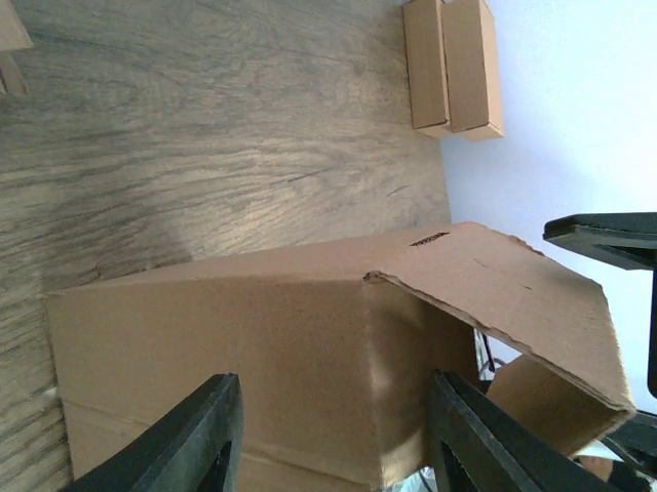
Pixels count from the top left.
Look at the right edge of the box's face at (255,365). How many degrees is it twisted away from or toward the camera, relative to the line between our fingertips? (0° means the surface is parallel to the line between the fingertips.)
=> 37 degrees toward the camera
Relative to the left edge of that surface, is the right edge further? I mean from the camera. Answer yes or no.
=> No
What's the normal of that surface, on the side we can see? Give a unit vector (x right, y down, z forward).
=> (-0.61, 0.03, -0.79)
